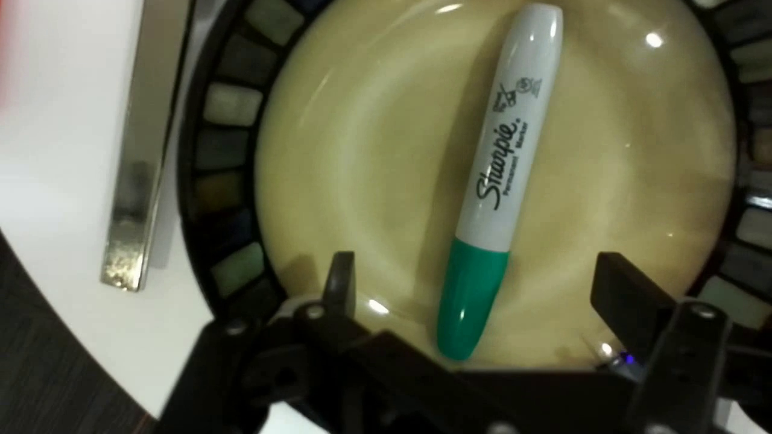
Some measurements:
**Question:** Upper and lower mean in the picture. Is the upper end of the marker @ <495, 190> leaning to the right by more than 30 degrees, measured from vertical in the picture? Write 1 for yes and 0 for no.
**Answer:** 0

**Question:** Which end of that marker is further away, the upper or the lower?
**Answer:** lower

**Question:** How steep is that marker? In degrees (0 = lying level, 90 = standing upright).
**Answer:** 3 degrees

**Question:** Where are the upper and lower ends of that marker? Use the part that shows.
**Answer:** <544, 4> and <450, 359>

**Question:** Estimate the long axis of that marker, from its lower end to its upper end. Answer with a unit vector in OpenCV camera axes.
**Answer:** x=0.19, y=-0.95, z=-0.24

